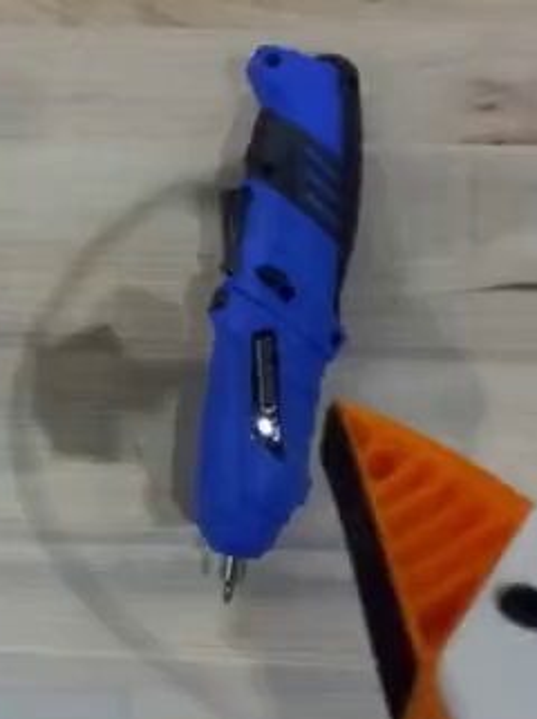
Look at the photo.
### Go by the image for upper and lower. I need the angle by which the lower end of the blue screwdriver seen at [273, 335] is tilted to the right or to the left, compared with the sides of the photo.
10° to the left

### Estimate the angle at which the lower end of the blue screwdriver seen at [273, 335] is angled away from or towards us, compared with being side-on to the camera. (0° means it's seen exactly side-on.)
0°

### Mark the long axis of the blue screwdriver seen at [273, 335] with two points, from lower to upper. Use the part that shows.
[226, 601] and [323, 51]

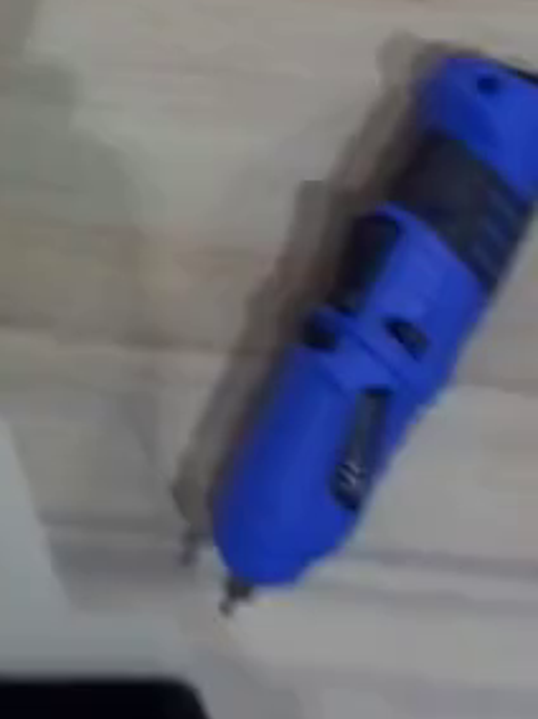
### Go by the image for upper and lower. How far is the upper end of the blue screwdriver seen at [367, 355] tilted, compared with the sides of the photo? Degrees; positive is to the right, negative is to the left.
29

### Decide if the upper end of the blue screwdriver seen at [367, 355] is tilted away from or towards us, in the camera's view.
towards us

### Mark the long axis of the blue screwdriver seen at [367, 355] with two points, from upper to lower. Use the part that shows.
[525, 66] and [227, 612]

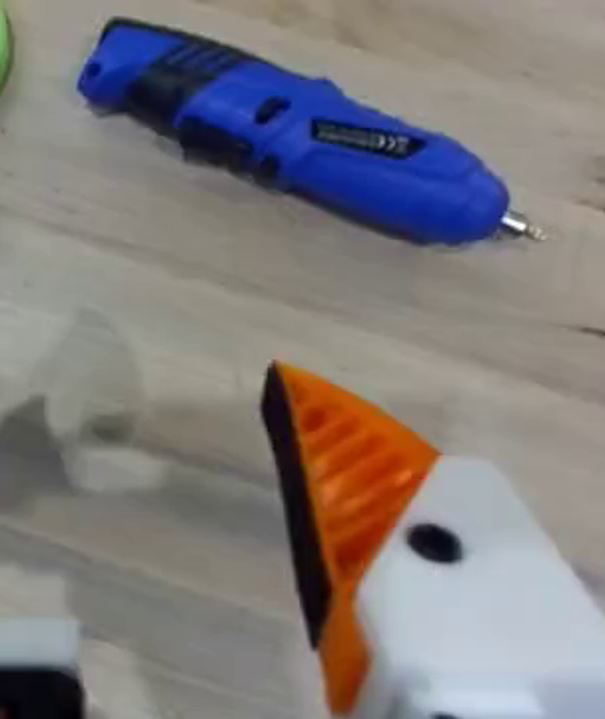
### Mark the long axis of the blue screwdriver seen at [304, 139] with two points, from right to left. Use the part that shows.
[539, 244] and [92, 44]

